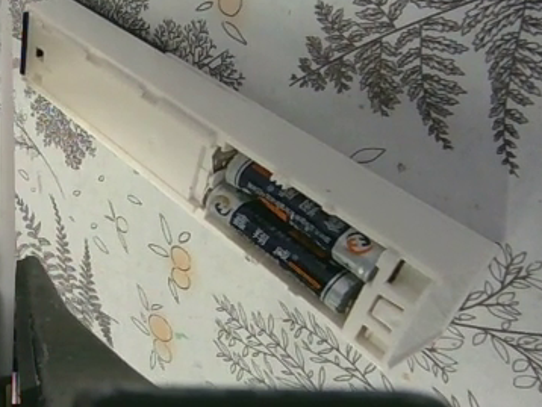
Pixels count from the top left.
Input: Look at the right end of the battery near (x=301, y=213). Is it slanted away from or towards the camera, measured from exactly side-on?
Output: towards
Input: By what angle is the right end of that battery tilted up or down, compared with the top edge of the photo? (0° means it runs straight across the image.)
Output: down by 35°
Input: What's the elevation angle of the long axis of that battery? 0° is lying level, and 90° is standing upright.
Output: 4°
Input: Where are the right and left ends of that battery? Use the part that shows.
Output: (x=380, y=268) and (x=228, y=162)
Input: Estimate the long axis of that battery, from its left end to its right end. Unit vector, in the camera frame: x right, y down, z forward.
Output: x=0.69, y=0.52, z=-0.50
